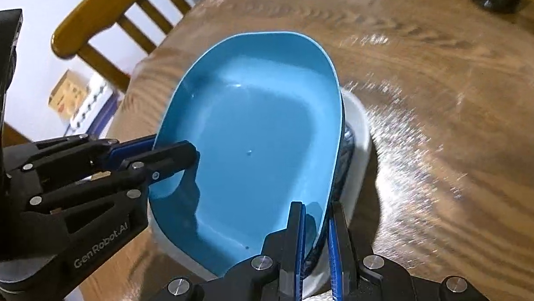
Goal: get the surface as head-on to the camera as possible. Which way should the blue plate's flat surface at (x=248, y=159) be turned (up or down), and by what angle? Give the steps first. Normal (right, down, forward): [-0.41, -0.29, -0.86]
Result: turn it down by 18 degrees
